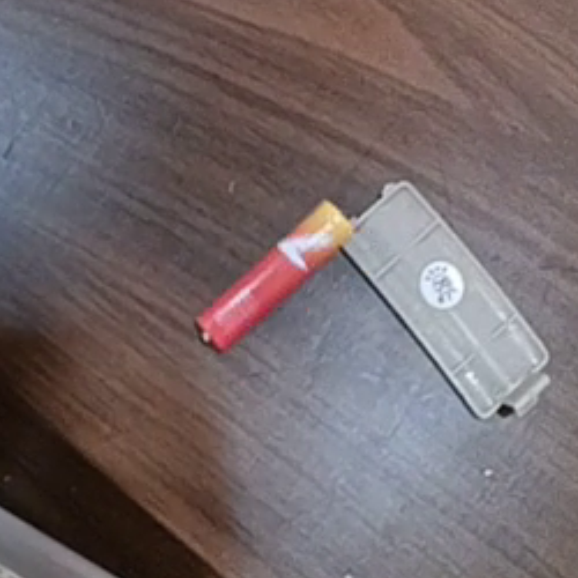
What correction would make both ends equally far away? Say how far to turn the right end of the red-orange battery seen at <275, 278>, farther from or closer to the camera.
Turn it closer to the camera by 3 deg
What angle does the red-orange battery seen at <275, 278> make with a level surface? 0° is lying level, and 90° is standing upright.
5 deg
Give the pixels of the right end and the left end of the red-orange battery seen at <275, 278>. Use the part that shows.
<344, 214> and <205, 342>
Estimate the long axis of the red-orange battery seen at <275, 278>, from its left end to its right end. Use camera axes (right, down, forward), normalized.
[0.75, -0.66, 0.06]
